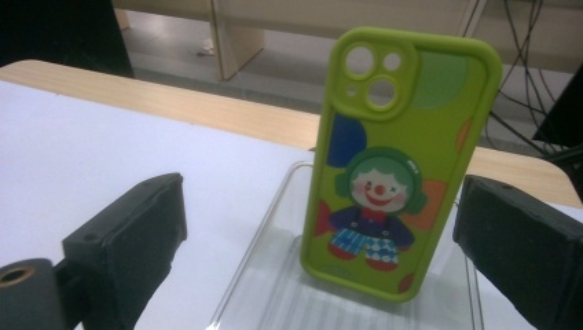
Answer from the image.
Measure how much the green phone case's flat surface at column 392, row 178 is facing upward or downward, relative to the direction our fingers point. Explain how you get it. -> Normal (right, down, forward): (-0.29, 0.37, -0.88)
Fingers: (0.00, -0.31, 0.95)
Result: 5° down
